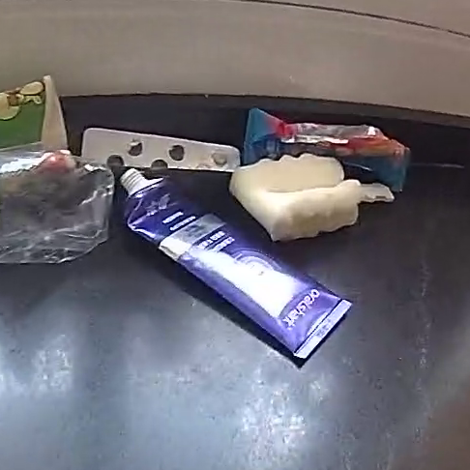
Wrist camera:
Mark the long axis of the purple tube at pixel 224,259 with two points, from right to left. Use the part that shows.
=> 328,339 and 118,183
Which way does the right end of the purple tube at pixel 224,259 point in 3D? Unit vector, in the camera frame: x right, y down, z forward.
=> (0.77, 0.55, -0.31)
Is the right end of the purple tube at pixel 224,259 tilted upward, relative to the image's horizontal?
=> nope
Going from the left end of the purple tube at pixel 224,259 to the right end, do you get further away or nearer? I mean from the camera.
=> nearer
